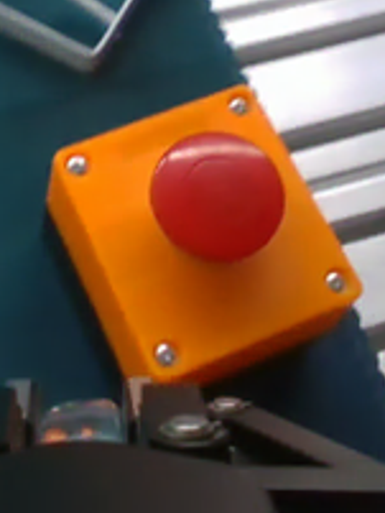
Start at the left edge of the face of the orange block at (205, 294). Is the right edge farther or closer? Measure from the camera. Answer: Farther.
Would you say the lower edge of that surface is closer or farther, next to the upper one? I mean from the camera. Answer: Closer.
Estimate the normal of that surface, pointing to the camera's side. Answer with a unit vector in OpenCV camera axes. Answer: x=0.16, y=-0.35, z=-0.92
